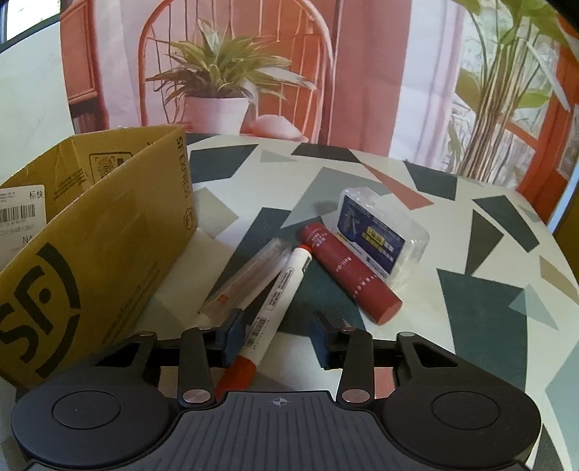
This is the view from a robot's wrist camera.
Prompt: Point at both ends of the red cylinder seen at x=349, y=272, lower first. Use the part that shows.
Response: x=391, y=318 and x=305, y=226

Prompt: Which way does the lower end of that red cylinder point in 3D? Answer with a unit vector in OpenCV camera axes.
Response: (0.51, 0.58, -0.64)

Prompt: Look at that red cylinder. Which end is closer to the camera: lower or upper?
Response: the lower end

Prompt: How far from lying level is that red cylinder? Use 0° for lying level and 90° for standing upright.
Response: 2 degrees

